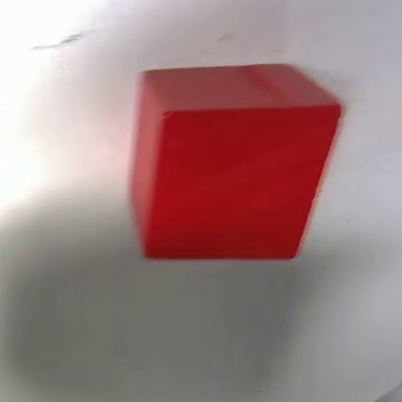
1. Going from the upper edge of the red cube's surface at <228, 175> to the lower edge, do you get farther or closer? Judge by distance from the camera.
Farther.
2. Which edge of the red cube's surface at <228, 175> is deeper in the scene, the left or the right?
The right edge.
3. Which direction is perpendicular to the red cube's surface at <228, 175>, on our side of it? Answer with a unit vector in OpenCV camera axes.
(0.22, 0.41, -0.89)
